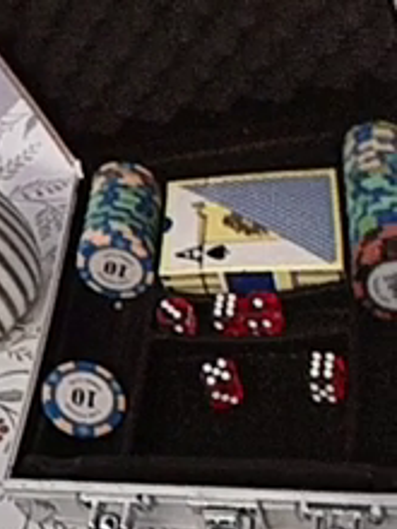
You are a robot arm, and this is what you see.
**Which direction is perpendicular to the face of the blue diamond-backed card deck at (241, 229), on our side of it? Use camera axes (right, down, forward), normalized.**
[-0.21, -0.66, -0.72]

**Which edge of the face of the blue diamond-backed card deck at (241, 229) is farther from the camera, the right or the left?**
left

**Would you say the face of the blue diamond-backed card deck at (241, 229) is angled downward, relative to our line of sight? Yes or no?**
no

